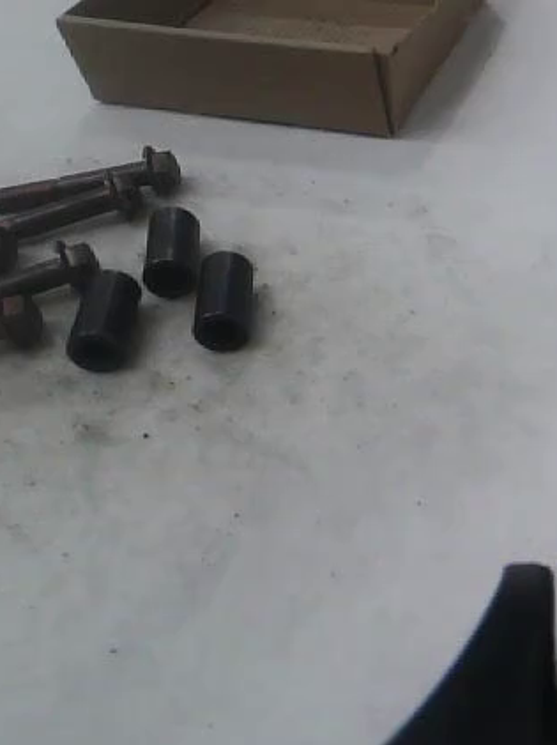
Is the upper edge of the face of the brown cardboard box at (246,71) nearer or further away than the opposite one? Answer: Nearer
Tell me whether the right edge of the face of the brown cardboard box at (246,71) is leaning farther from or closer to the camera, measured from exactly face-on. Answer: Closer
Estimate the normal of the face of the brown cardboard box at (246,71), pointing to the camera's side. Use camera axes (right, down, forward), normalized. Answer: [-0.41, 0.74, -0.54]
